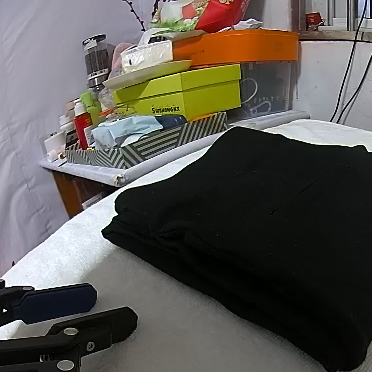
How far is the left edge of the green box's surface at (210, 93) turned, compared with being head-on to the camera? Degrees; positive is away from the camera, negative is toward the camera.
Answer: -41
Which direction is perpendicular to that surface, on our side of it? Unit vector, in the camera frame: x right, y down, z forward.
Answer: x=0.61, y=0.18, z=-0.77
